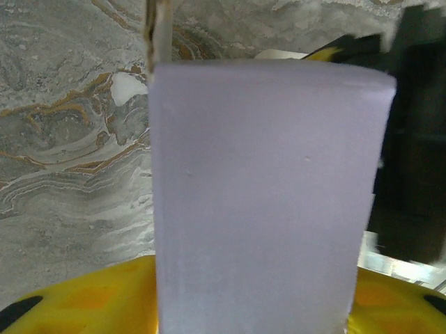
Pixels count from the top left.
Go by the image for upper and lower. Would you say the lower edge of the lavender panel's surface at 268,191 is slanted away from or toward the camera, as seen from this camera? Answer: Away from the camera
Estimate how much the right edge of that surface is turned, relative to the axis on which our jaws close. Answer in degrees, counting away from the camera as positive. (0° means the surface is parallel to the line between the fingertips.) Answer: 0
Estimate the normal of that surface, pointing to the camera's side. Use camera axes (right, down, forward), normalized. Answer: [-0.02, 0.27, -0.96]
